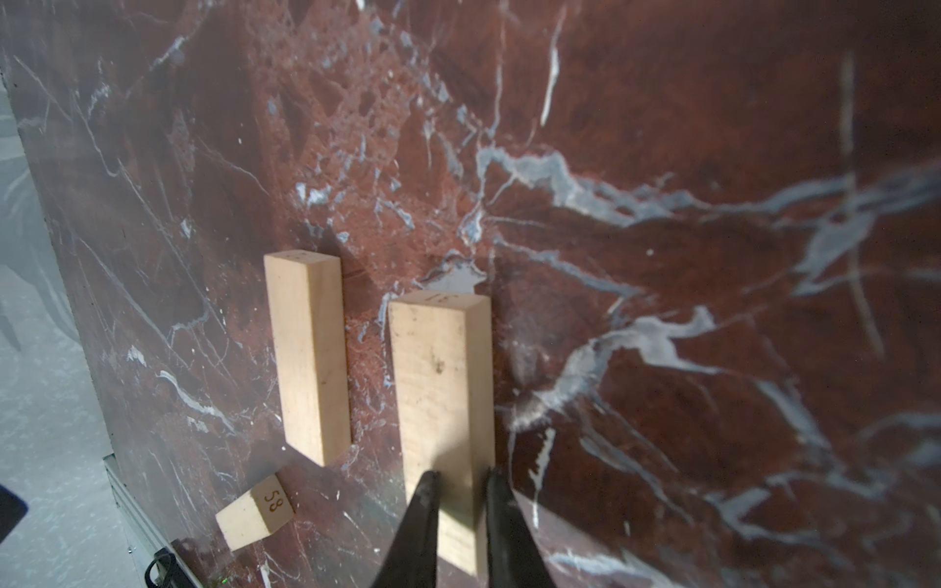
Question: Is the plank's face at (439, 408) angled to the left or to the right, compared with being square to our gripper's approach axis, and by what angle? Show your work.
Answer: Normal (right, down, forward): x=-0.48, y=0.21, z=-0.85
Fingers: x=-0.04, y=-0.44, z=0.89
Result: 32 deg left

